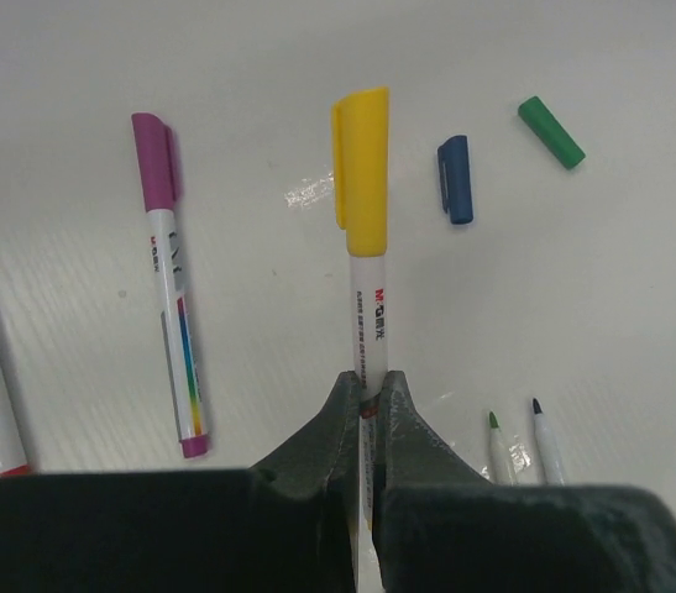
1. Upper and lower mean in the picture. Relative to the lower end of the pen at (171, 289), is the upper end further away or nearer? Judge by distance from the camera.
further away
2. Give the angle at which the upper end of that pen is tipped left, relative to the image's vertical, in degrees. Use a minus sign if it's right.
7
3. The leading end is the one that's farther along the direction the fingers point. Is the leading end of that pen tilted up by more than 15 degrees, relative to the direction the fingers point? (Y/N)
Y
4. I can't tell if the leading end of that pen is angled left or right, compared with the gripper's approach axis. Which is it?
left
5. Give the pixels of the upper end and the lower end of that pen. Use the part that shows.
(151, 114) and (193, 457)
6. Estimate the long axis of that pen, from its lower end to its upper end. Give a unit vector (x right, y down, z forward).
x=-0.16, y=-0.98, z=0.15
